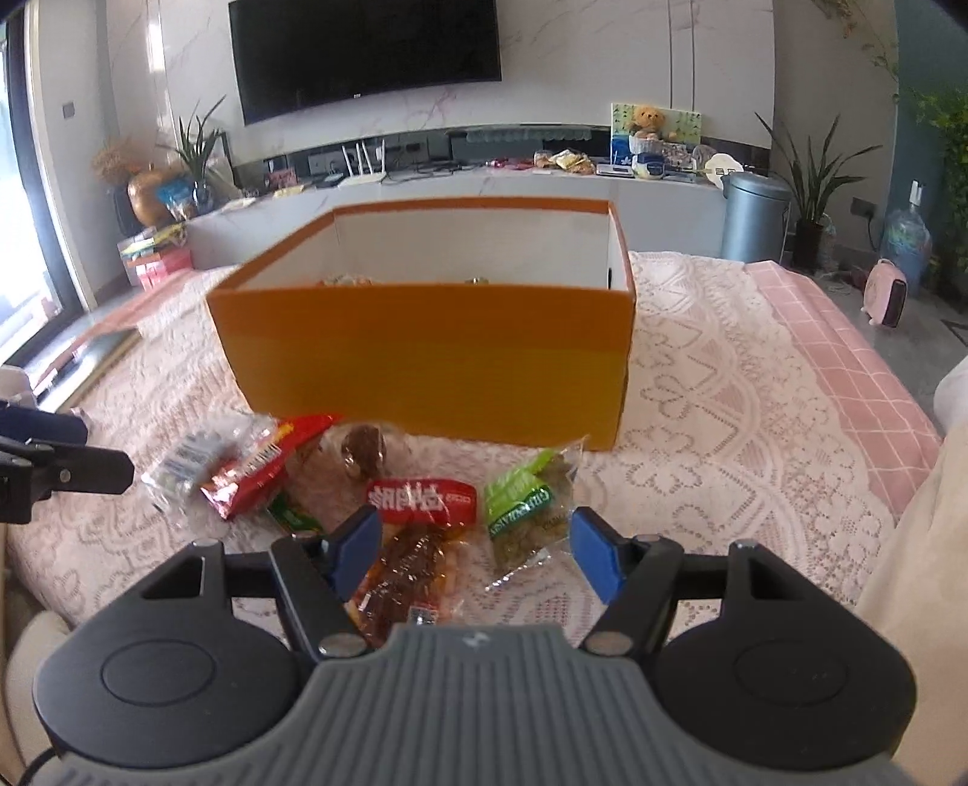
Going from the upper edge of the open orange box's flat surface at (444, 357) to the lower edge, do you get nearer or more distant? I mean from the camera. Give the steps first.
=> Normal (right, down, forward): x=-0.20, y=0.61, z=-0.77
Result: More distant
